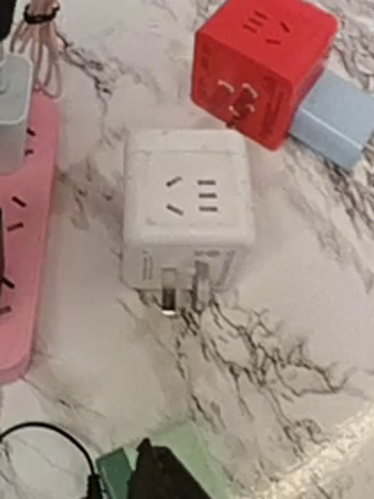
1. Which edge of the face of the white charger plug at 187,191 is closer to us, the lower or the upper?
The lower edge.
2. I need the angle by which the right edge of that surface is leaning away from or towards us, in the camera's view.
5 deg away from us.
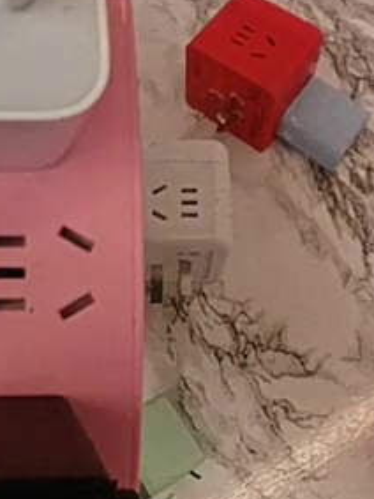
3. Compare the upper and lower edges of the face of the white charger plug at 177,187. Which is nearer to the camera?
The lower edge.
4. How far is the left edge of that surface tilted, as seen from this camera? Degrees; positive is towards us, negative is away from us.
1
